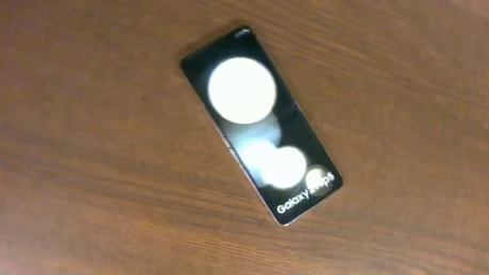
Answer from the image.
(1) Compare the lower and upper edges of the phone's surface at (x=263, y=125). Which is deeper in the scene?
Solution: the upper edge
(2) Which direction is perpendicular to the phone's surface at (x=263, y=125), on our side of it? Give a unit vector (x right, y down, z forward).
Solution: (0.06, -0.13, -0.99)
